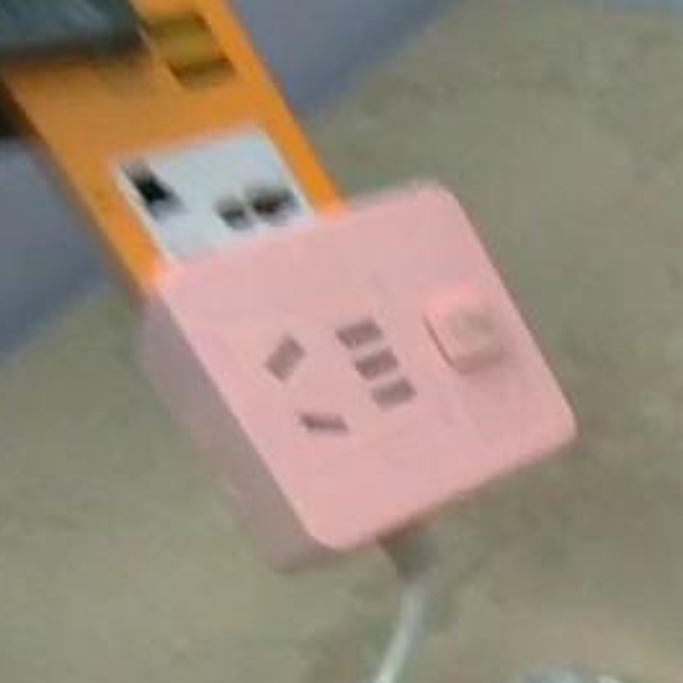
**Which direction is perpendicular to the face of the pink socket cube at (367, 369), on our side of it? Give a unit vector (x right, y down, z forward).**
(0.16, -0.24, -0.96)

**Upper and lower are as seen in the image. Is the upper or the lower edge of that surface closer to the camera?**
lower

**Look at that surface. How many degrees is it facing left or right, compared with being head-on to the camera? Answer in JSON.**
{"direction": "right", "degrees": 10}

